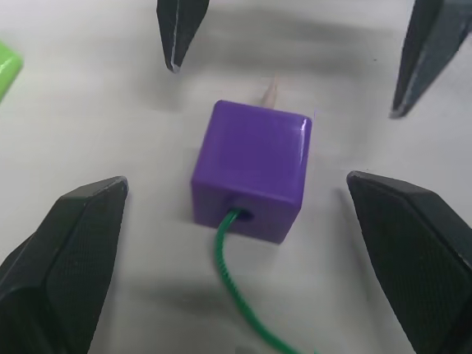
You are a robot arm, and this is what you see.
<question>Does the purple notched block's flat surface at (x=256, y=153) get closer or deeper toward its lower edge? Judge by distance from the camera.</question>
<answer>closer</answer>
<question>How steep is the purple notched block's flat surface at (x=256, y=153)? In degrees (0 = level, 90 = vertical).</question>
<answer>1°</answer>
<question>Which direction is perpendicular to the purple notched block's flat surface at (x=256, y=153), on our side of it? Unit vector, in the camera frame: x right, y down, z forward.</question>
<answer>x=0.03, y=-0.50, z=-0.86</answer>
